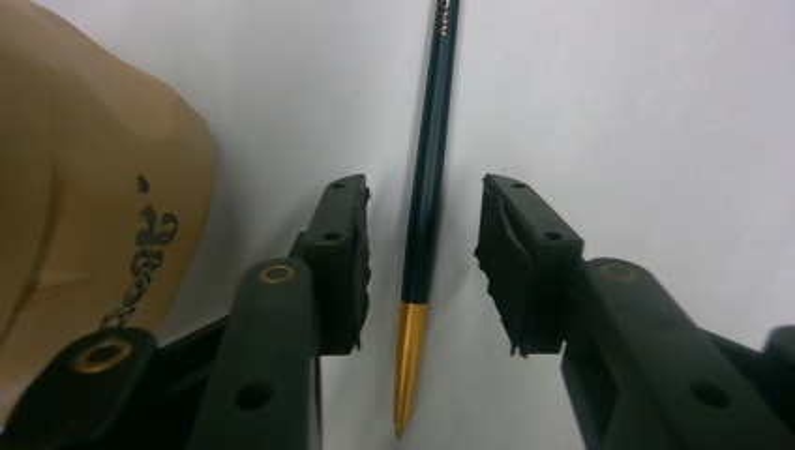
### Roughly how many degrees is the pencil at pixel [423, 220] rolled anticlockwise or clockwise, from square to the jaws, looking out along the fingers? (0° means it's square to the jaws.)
Clockwise by 7°.

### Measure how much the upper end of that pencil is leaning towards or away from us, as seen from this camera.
Towards by 1°.

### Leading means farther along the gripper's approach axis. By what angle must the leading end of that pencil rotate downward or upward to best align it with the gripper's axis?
Turn it down by 74°.

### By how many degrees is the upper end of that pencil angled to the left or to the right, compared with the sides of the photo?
Right by 7°.

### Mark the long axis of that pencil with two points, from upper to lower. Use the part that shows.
[449, 0] and [398, 435]

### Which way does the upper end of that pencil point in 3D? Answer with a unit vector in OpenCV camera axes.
(0.11, -0.99, -0.03)

